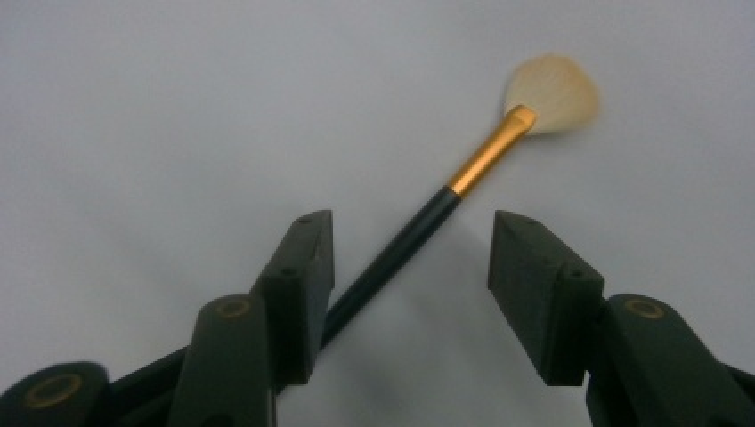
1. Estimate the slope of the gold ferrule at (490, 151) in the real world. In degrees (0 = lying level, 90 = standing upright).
1 degree
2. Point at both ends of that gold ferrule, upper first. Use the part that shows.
(530, 109) and (453, 191)
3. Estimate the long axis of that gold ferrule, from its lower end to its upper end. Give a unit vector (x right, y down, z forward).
x=0.68, y=-0.73, z=0.02
